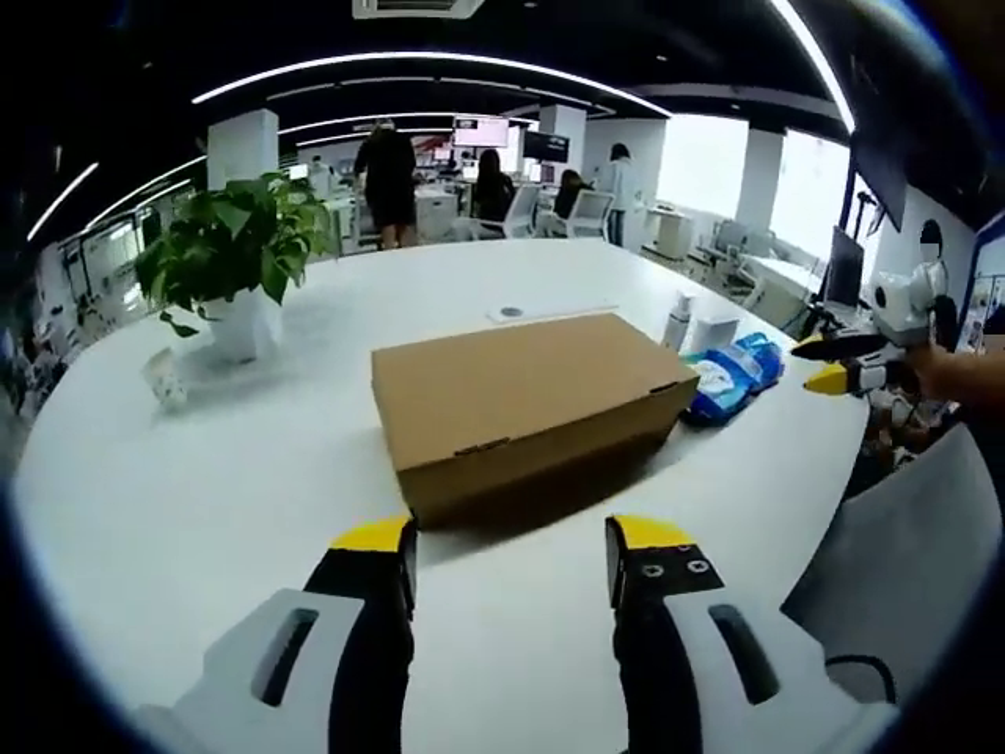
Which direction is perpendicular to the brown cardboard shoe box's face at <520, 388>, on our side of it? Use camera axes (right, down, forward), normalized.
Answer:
x=0.02, y=-0.80, z=-0.60
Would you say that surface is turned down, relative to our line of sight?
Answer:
no
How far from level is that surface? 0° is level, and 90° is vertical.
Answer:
2 degrees
